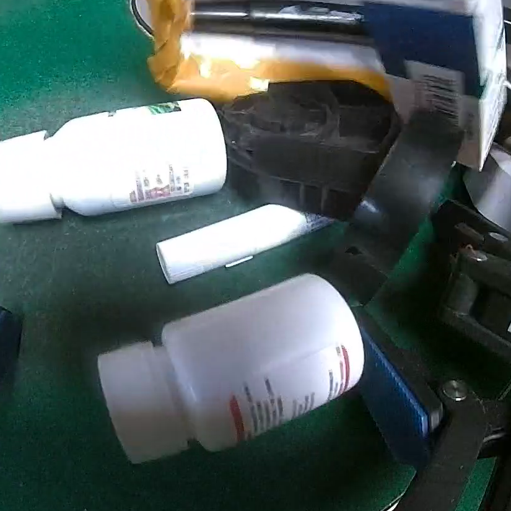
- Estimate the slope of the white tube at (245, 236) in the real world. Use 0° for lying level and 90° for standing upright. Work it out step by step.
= Ends: right (330, 207); left (159, 263)
Axis, left to right (right, down, forward): [0.92, -0.31, 0.23]
Up: [0.20, -0.44, -0.88]
Result: 7 deg
